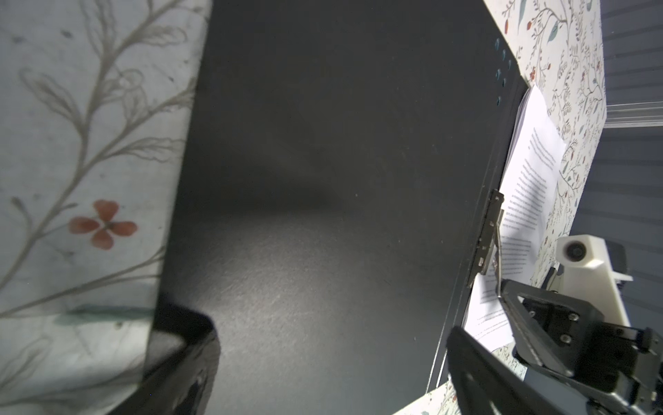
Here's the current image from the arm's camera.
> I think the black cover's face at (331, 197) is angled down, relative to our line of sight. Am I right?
Yes
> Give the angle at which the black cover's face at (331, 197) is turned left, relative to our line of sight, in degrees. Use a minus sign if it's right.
-35
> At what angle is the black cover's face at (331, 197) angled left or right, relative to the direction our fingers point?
35° right
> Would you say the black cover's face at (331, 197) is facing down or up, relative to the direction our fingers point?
Up
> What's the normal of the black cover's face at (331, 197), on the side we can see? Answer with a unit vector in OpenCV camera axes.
x=0.57, y=0.20, z=-0.80
